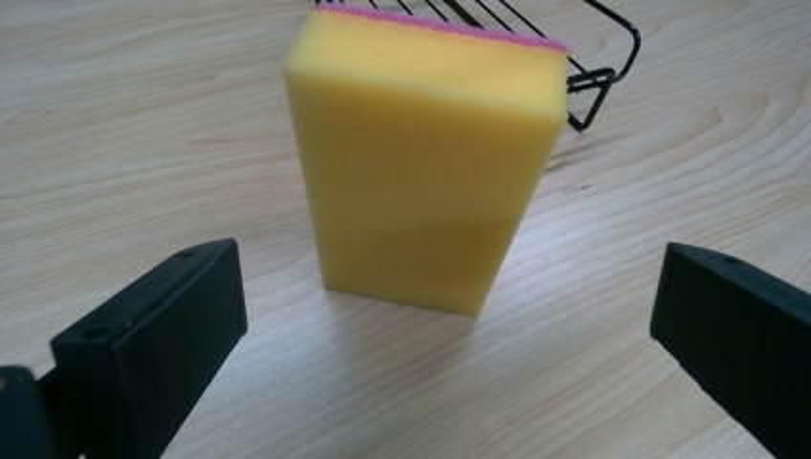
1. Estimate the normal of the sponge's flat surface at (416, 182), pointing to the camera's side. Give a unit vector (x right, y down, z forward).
x=-0.17, y=0.77, z=-0.61
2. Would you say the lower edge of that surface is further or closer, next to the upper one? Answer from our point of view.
Further
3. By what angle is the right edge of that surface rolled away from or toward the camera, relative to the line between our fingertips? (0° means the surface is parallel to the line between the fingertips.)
10° toward
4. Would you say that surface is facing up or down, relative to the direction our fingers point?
Down
